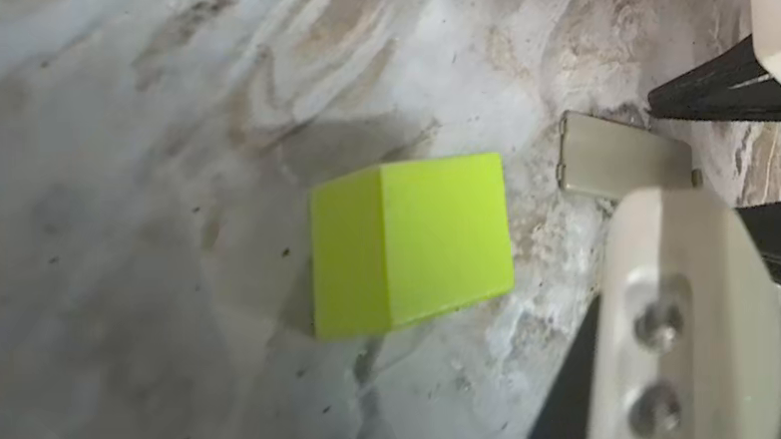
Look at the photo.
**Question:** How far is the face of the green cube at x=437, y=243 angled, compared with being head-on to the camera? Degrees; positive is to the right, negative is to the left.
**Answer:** 33

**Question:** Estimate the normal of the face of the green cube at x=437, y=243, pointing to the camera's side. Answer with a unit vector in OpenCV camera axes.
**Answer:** (0.50, -0.11, -0.86)

